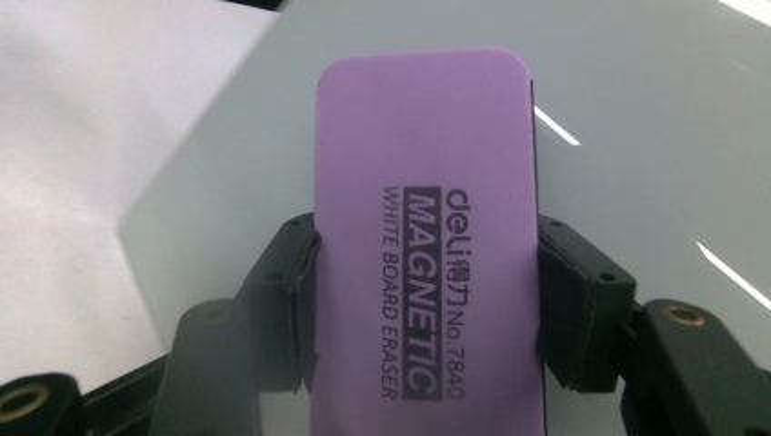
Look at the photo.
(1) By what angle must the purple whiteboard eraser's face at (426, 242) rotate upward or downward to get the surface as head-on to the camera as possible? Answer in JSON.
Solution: {"turn": "down", "degrees": 5}
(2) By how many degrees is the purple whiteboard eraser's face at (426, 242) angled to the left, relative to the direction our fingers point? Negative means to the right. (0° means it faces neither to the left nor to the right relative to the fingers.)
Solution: 9
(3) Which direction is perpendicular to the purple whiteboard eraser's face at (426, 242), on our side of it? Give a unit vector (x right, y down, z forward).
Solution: x=-0.14, y=-0.14, z=-0.98
